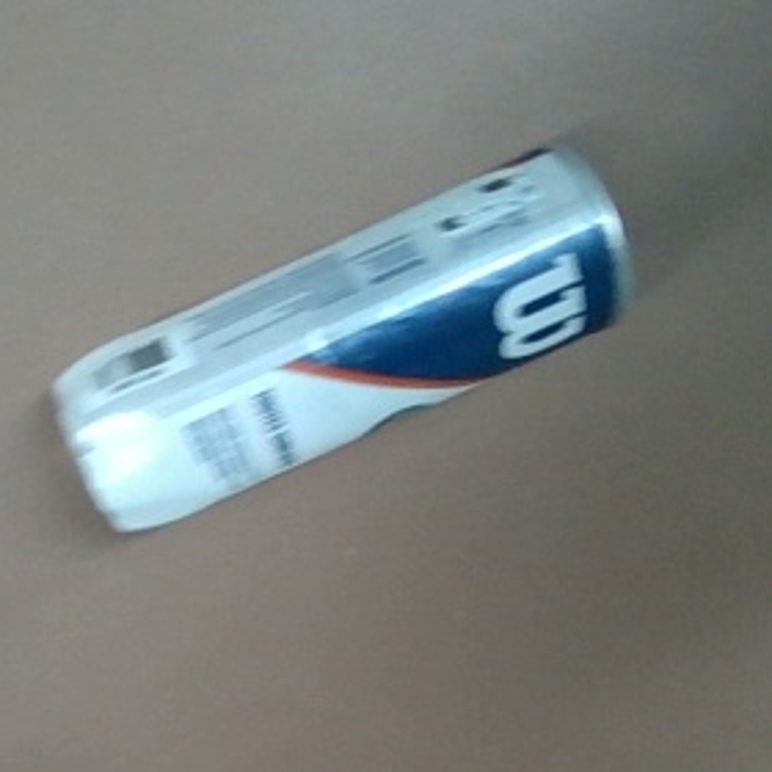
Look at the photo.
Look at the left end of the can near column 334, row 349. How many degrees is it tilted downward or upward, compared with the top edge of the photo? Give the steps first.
Ends: left column 80, row 471; right column 618, row 214
Result: 26° down
